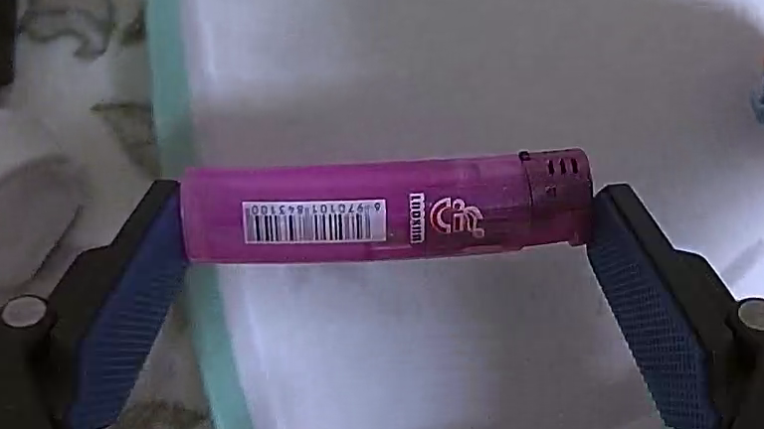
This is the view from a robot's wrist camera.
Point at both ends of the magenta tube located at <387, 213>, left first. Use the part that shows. <181, 218> and <593, 194>
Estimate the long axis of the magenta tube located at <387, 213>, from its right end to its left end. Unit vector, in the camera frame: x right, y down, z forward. [-1.00, 0.06, -0.06]
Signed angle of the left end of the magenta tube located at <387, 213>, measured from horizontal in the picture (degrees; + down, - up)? 3
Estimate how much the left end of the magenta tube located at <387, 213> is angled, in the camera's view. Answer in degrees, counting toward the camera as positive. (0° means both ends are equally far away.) 4
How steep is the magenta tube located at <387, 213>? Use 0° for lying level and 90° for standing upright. 3°
